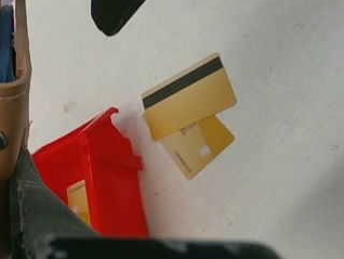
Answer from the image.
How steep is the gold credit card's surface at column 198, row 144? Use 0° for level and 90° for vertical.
0 degrees

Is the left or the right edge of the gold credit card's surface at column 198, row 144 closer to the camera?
right

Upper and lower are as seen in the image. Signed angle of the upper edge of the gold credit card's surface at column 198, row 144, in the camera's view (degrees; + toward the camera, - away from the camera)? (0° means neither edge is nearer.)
-13

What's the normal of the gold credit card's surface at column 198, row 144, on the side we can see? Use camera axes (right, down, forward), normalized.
[-0.55, -0.22, -0.80]

